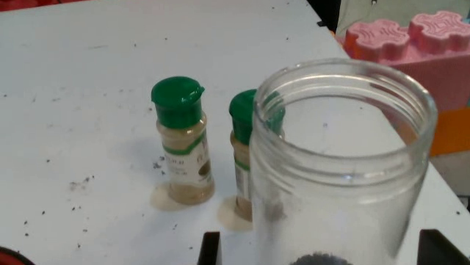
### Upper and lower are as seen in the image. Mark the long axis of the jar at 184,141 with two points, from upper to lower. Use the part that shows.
173,77 and 194,203

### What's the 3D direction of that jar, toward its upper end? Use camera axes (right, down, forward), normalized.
x=-0.07, y=-0.82, z=-0.57

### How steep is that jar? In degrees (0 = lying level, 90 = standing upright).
86 degrees

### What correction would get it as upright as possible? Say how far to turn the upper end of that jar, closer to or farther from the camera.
turn it 4 degrees closer to the camera

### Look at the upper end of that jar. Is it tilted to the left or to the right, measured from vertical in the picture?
left

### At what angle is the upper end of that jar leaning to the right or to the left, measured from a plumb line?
1 degree right

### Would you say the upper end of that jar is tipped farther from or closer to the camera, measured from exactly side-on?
closer

